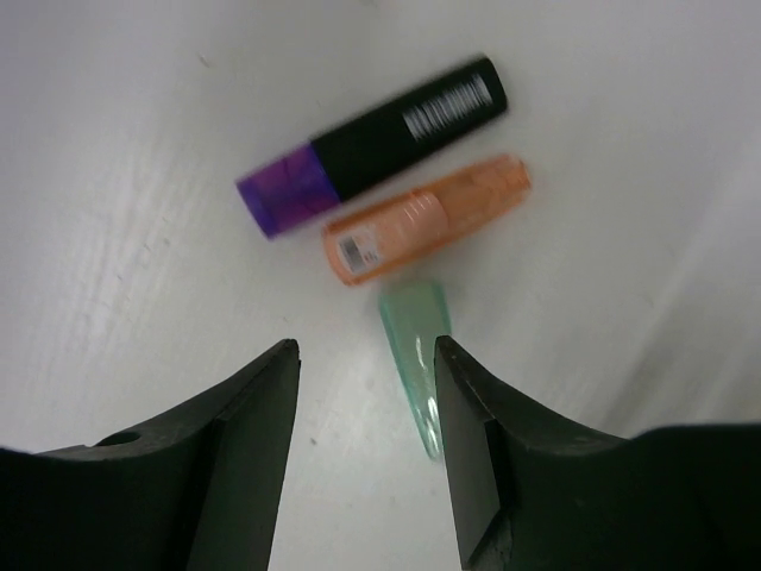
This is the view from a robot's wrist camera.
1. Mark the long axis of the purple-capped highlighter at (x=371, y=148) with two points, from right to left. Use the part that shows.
(x=498, y=77) and (x=253, y=216)
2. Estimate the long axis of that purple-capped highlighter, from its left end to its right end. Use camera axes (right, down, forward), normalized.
(0.87, -0.48, -0.04)
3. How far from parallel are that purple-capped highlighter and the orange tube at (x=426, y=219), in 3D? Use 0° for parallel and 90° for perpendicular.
4 deg
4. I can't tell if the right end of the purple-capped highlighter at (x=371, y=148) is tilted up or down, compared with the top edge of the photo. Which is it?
up
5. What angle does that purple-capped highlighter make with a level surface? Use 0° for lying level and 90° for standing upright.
2 deg
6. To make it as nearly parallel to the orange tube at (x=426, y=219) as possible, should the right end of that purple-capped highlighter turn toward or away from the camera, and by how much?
turn it away from the camera by 1 deg
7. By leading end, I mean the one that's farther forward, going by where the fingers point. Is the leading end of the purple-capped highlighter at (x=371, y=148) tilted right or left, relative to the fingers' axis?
right
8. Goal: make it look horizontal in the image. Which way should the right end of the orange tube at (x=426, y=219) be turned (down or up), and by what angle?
turn it down by 25 deg
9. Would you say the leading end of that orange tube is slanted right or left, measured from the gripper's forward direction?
right
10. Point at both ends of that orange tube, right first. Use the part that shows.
(x=527, y=172) and (x=330, y=263)
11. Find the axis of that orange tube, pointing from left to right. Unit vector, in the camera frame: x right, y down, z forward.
(0.91, -0.42, -0.01)
